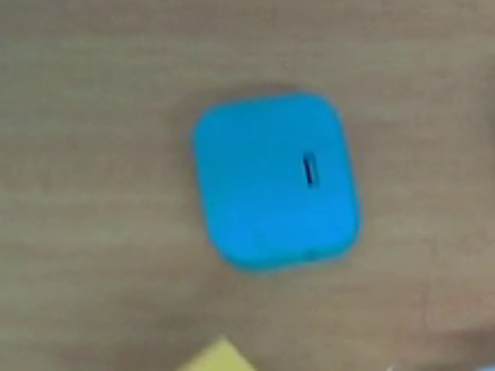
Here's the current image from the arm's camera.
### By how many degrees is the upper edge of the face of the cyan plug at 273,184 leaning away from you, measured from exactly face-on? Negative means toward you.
25

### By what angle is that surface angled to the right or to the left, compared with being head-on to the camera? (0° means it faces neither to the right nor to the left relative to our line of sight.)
5° to the left

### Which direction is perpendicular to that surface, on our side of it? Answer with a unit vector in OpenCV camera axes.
x=-0.10, y=-0.41, z=-0.91

